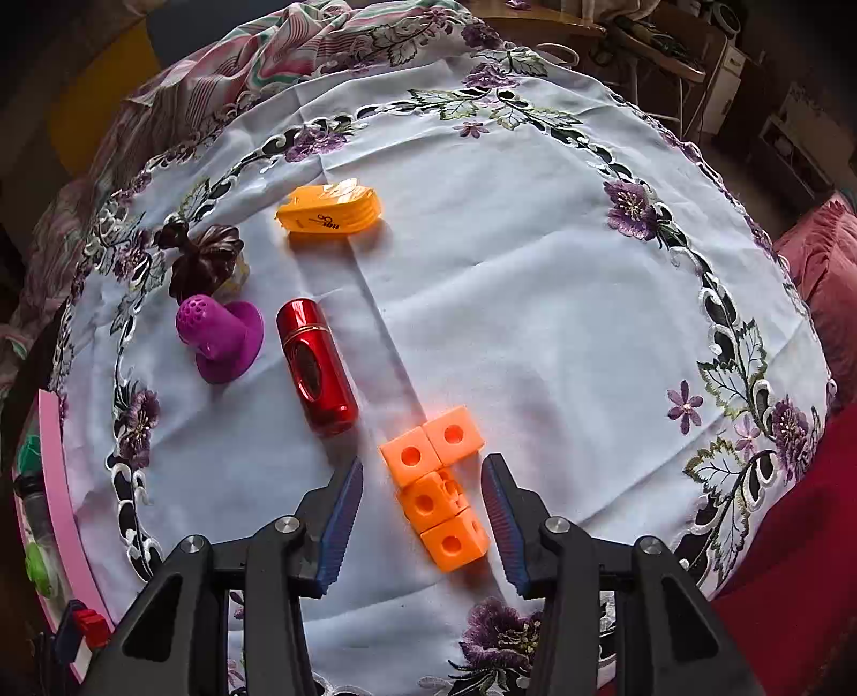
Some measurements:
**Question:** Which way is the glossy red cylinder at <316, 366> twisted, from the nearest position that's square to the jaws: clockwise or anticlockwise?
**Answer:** anticlockwise

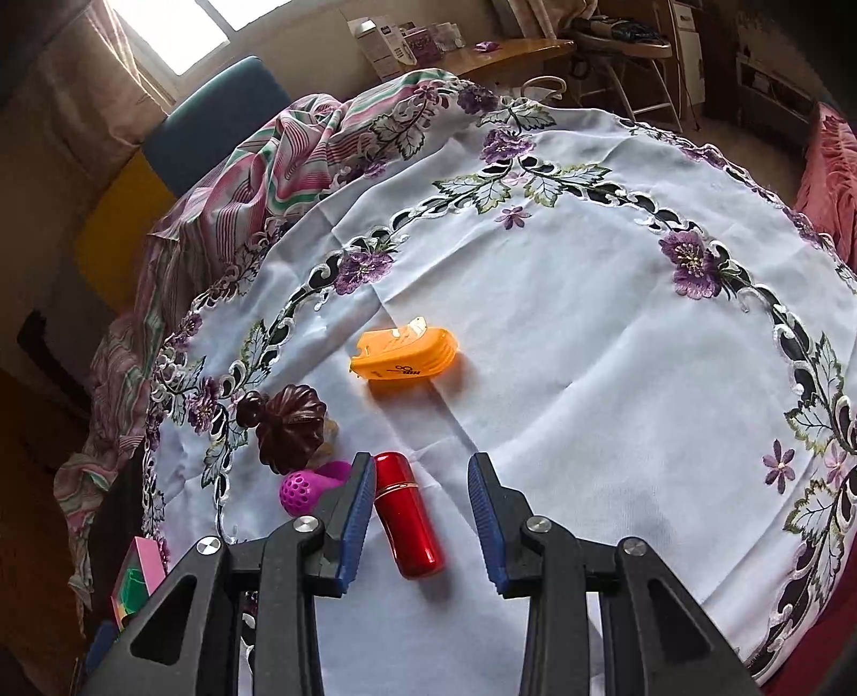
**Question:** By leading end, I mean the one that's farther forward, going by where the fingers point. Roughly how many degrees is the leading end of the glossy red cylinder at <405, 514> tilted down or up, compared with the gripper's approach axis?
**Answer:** 40° up

